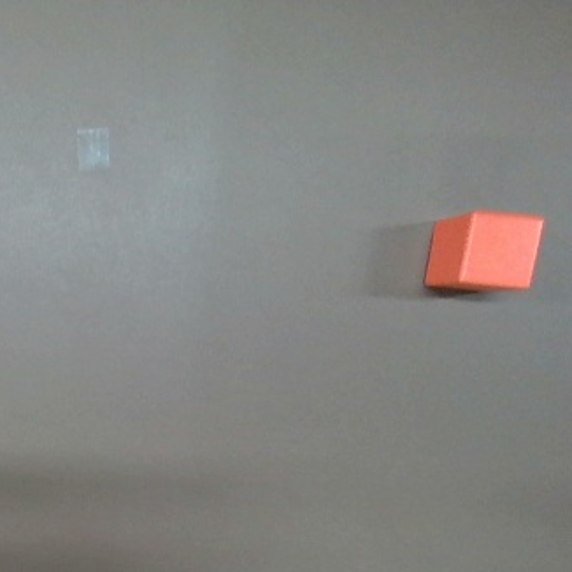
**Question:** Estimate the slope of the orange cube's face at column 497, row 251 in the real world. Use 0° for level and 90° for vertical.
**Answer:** 1 deg.

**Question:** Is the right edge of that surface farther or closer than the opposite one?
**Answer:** Farther.

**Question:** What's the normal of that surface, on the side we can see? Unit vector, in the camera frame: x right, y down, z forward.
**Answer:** x=0.31, y=-0.05, z=-0.95

